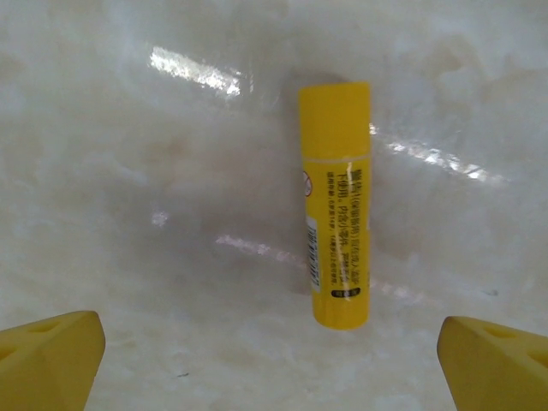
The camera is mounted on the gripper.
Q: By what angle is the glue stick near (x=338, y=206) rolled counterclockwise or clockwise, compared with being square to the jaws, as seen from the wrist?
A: 7 degrees CCW
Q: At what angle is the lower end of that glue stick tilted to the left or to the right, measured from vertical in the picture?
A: 3 degrees right
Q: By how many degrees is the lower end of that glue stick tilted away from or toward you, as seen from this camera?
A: 21 degrees away
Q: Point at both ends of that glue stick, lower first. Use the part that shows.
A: (x=344, y=330) and (x=332, y=83)
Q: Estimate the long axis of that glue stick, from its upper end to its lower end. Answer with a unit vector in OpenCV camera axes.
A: (0.11, 0.95, 0.30)
